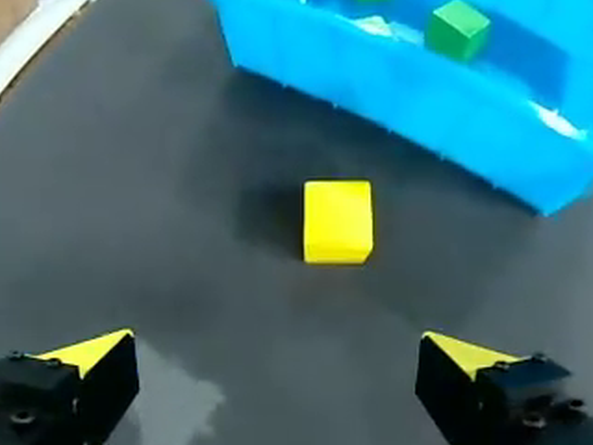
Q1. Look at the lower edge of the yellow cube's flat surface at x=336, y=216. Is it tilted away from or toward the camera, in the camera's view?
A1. Toward the camera

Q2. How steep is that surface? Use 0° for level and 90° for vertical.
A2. 2 deg

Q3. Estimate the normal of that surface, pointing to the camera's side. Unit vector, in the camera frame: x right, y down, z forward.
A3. (-0.03, -0.30, -0.95)

